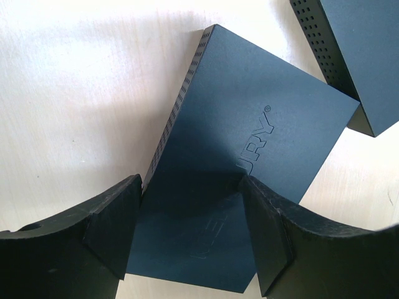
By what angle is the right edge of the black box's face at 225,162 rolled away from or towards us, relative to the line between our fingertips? 10 deg away
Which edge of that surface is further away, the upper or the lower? Lower
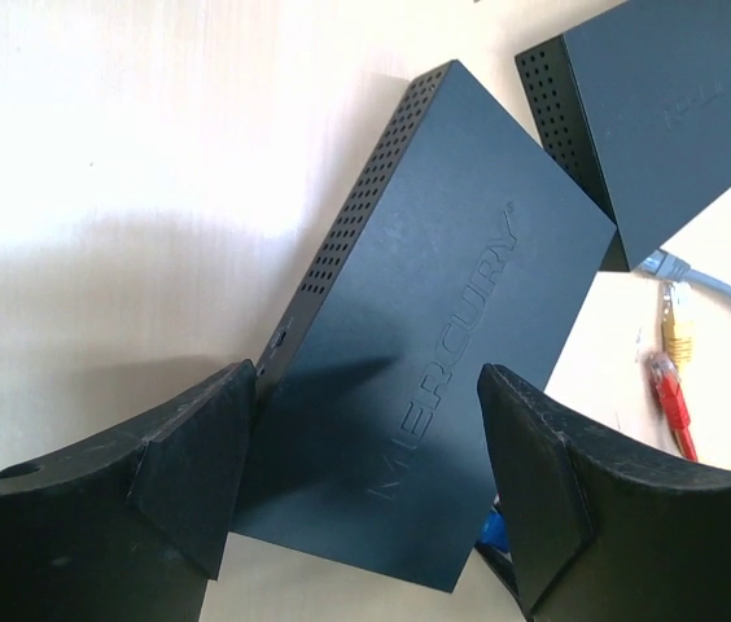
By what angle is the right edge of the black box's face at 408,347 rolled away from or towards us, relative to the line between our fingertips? 30 deg away
